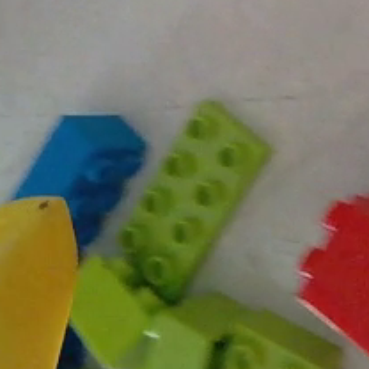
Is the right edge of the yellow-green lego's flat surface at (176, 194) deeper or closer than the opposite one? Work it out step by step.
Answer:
Normal (right, down, forward): [-0.51, 0.06, -0.86]
Result: closer
